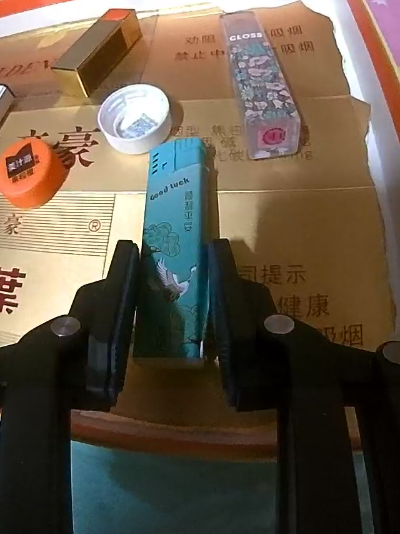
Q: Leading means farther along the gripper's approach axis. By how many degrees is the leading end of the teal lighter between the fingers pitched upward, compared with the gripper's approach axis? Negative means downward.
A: 39
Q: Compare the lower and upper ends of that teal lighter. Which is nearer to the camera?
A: lower
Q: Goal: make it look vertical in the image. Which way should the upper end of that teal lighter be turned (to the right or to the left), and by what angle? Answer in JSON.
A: {"turn": "left", "degrees": 3}
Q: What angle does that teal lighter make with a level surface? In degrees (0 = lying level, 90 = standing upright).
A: 1 deg
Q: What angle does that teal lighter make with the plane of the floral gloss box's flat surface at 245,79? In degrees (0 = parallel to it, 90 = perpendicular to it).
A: 4 deg
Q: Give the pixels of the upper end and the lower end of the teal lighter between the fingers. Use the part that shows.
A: 182,137 and 169,364
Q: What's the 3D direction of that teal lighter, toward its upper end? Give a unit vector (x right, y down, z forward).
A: (0.02, -0.94, 0.33)
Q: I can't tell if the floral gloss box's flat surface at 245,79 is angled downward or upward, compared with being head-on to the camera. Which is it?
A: up
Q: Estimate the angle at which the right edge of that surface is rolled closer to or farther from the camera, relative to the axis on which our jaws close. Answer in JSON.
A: {"direction": "closer", "degrees": 11}
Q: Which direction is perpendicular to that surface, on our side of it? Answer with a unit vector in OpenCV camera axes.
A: (-0.14, -0.39, -0.91)
